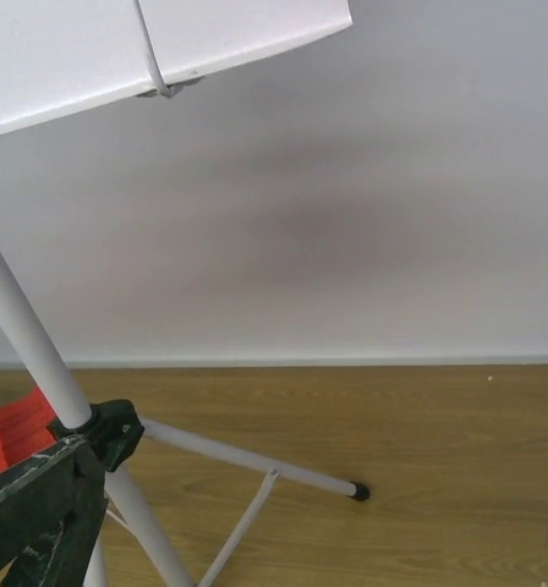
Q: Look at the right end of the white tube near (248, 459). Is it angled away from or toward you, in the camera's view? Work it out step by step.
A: Ends: right (355, 491); left (138, 426)
Axis, left to right (right, down, forward): (0.66, 0.44, 0.61)
Result: Away.
